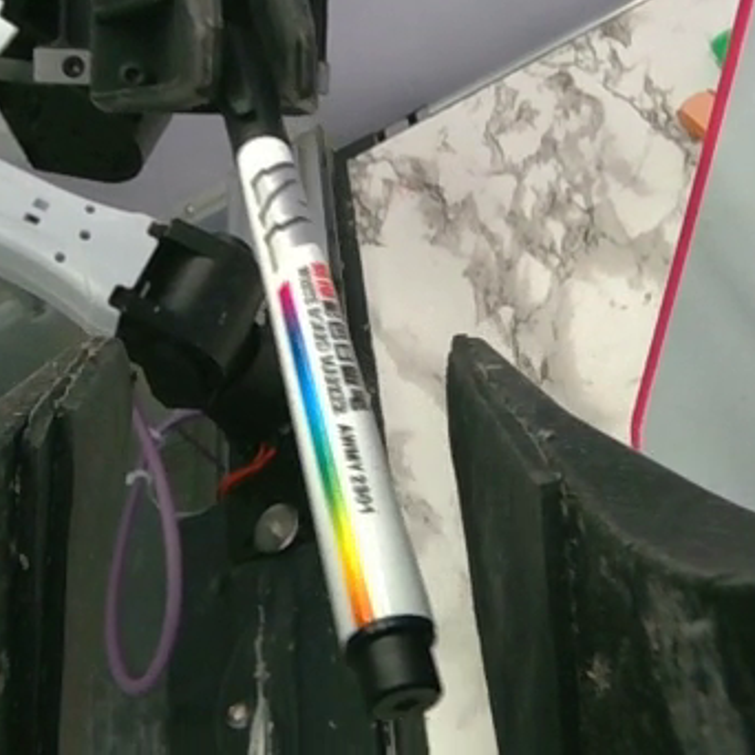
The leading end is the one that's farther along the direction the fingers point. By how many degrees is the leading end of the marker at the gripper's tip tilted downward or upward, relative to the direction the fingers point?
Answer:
9° down
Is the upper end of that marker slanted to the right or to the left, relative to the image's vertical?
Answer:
Left
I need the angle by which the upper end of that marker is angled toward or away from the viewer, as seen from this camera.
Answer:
42° away
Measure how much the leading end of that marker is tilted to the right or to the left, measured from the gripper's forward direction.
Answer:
11° left
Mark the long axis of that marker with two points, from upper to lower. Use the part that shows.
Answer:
column 263, row 135 and column 408, row 714
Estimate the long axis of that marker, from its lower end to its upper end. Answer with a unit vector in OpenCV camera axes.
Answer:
[-0.22, -0.74, 0.63]
